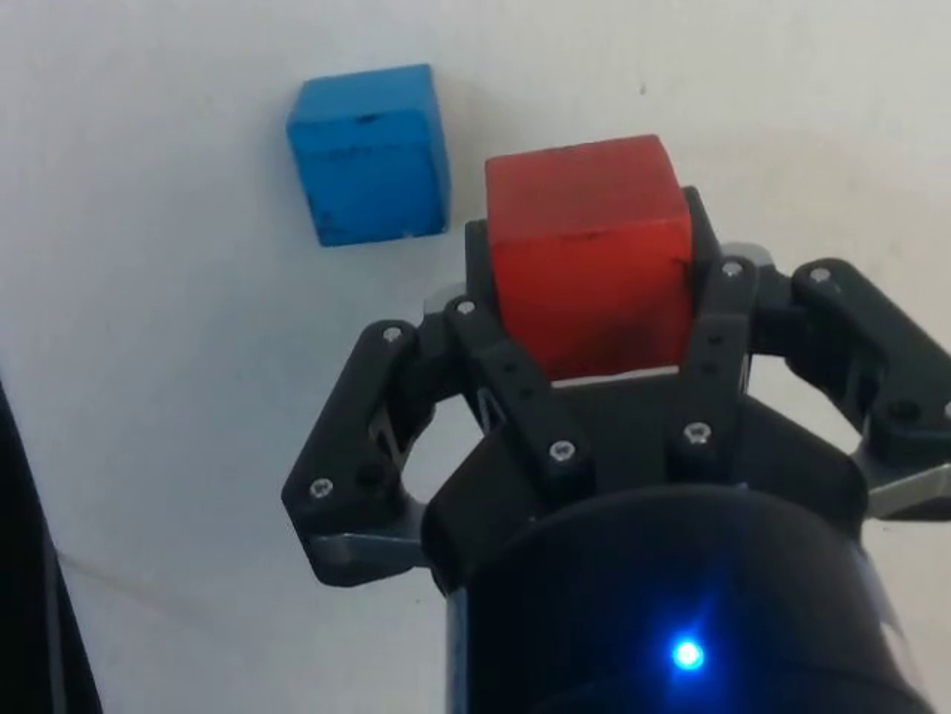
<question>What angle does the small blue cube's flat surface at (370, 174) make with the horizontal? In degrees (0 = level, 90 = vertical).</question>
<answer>1°</answer>
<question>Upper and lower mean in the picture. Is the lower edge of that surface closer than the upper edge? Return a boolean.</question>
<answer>False</answer>
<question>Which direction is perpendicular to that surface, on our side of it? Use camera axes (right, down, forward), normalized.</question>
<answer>[-0.03, 0.55, -0.83]</answer>
